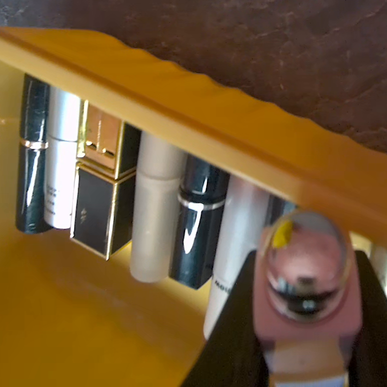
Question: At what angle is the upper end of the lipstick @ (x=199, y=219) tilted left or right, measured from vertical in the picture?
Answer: right by 9°

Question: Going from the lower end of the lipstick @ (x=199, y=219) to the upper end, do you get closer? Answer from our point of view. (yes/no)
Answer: yes

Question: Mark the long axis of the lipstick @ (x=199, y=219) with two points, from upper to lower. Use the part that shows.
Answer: (x=209, y=157) and (x=187, y=288)

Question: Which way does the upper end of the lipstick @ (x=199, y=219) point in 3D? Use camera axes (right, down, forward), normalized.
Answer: [0.10, -0.83, -0.55]

